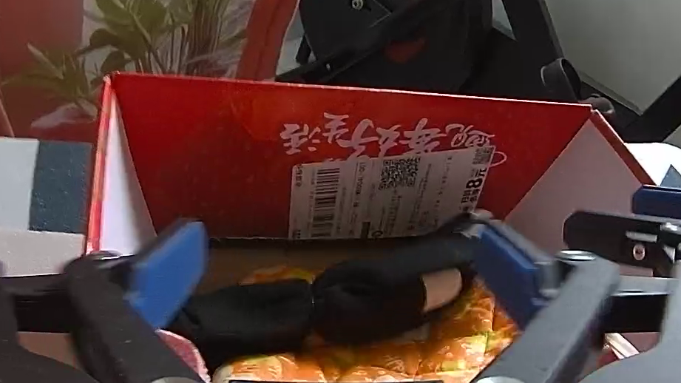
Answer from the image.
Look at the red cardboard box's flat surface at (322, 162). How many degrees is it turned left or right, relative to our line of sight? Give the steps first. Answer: Normal (right, down, forward): (0.25, 0.67, -0.70)
Result: 17 deg right.
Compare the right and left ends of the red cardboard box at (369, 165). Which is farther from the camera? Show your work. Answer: Ends: left (87, 150); right (649, 168)
Axis, right to left (right, down, forward): (-0.95, -0.02, -0.31)
Result: Right.
